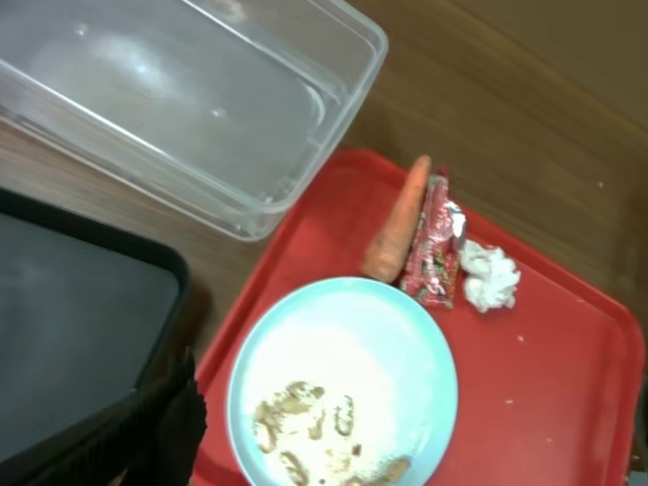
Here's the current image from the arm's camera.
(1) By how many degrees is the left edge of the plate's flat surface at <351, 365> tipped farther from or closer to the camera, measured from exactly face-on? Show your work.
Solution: Normal (right, down, forward): (0.23, -0.24, -0.94)
Result: 16 degrees closer
